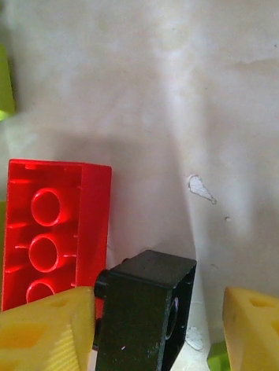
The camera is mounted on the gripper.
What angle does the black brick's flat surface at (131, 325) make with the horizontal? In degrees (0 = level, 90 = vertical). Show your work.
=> Normal (right, down, forward): (-0.35, -0.03, -0.94)
Up: (-0.38, 0.00, -0.93)
Result: 2 deg
